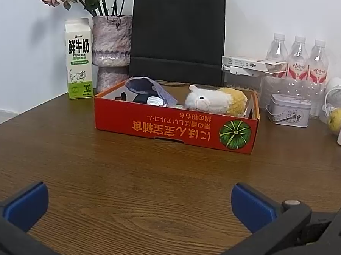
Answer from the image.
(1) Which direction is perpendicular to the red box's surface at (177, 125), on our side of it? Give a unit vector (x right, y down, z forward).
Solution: x=-0.25, y=0.39, z=-0.89
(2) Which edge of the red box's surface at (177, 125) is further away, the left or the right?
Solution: left
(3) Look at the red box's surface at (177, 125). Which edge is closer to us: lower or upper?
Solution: upper
